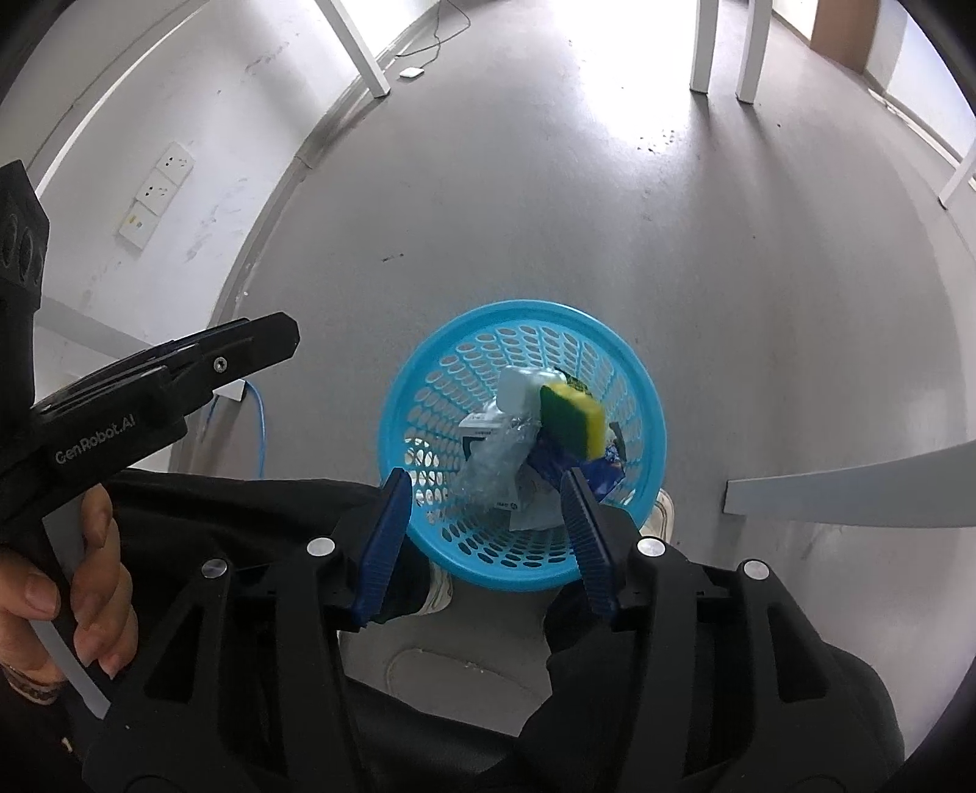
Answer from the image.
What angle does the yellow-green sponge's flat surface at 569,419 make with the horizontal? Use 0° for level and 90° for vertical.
66 deg

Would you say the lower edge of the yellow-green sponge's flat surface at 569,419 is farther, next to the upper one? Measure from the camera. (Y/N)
Y

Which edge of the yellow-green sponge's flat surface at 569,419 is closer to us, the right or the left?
right

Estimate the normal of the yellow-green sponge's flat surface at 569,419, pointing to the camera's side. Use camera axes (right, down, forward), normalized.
x=-0.96, y=0.15, z=-0.23

